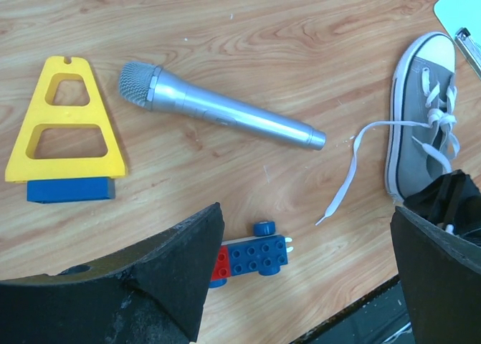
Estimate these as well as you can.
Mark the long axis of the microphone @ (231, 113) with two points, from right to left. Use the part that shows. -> (325, 142) and (118, 78)
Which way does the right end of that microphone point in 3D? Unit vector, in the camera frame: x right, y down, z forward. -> x=0.95, y=0.23, z=0.21
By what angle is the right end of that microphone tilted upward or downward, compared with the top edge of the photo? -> Down by 17°.
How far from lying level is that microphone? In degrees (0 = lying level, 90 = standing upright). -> 5°.
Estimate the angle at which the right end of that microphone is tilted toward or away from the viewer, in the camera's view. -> Away by 9°.
